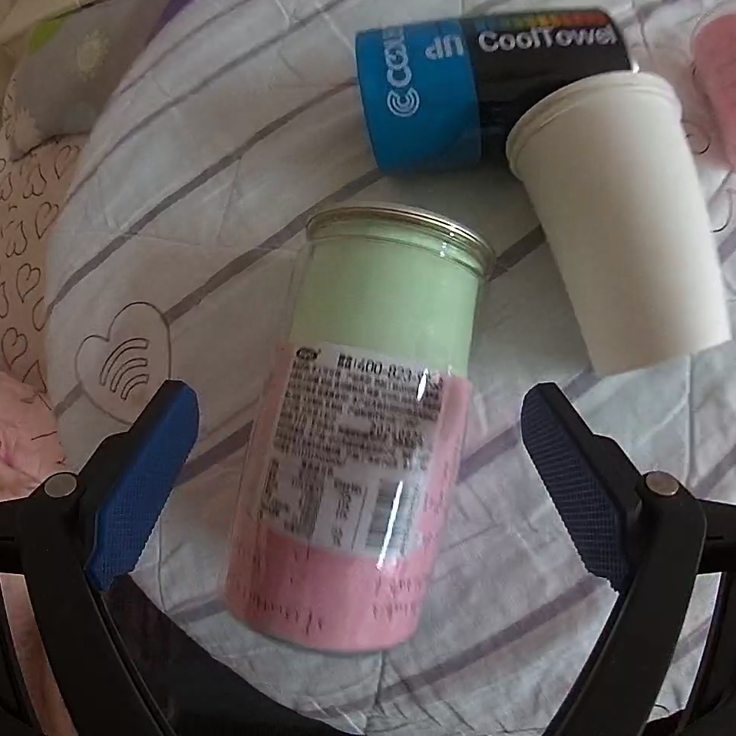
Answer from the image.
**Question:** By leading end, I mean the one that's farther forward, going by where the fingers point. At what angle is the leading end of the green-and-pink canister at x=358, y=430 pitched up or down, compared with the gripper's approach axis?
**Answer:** 55 degrees up.

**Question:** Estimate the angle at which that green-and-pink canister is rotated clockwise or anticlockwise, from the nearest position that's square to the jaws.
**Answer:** 14 degrees clockwise.

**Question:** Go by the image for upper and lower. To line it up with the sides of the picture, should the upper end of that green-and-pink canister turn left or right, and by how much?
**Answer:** Turn it 12 degrees left.

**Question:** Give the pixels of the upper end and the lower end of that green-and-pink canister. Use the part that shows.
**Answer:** x=401, y=205 and x=309, y=649

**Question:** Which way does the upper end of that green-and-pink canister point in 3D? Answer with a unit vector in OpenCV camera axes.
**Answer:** [0.19, -0.97, 0.14]

